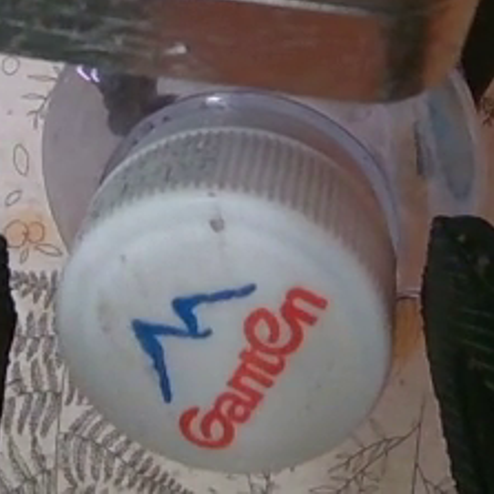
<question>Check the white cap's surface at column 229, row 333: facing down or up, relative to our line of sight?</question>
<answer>Down.</answer>
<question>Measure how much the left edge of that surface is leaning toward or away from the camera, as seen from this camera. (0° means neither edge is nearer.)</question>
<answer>Away by 6 degrees.</answer>
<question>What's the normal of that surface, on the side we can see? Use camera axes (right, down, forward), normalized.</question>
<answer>[-0.06, 0.61, -0.79]</answer>
